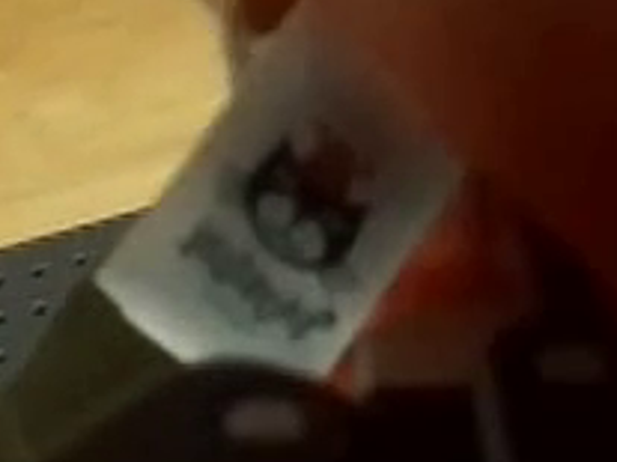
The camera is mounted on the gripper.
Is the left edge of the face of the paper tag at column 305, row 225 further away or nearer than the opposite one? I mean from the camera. Further away
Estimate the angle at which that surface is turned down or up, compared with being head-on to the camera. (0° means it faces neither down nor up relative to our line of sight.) Up by 8 degrees
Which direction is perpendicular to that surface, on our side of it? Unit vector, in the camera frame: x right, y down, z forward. (-0.35, -0.12, -0.93)
